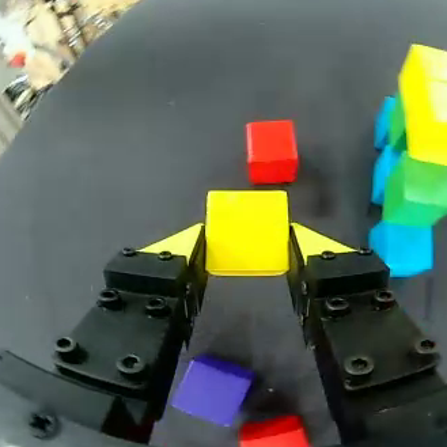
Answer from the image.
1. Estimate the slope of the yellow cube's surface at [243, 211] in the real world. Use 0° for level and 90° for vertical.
10 degrees
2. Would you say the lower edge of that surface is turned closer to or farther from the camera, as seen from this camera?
closer
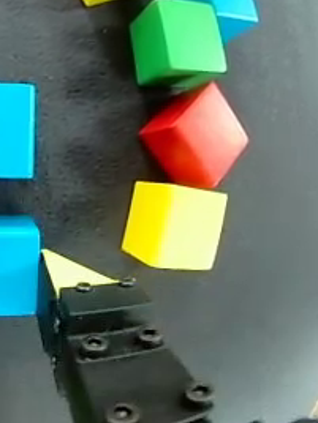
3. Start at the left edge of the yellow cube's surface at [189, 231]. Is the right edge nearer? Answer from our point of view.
no
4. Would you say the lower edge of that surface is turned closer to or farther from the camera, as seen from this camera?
farther
